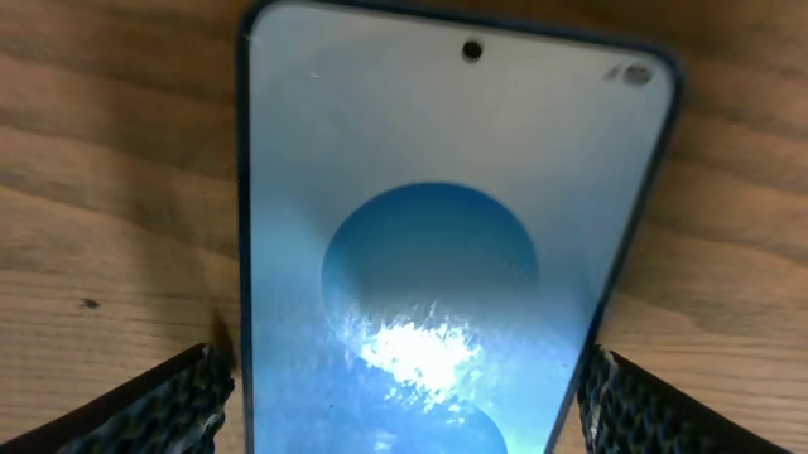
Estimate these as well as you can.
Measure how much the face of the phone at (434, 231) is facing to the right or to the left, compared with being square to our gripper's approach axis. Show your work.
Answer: Normal (right, down, forward): (0.03, 0.33, -0.94)
Fingers: (0.01, -0.44, 0.90)
Result: 2° to the right
